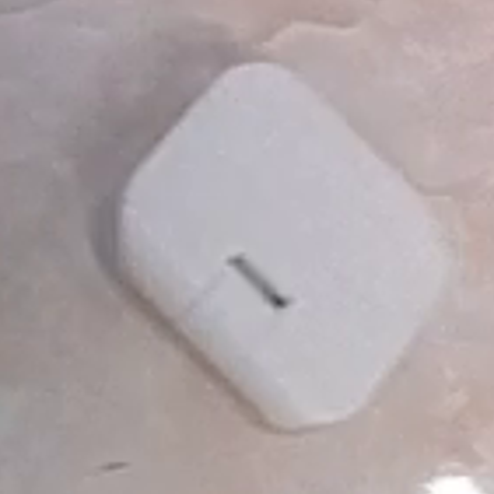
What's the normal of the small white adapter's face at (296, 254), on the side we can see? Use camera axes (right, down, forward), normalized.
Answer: x=0.42, y=-0.22, z=-0.88
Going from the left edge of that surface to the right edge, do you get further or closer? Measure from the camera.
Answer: Further
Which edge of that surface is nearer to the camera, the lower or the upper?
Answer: The lower edge
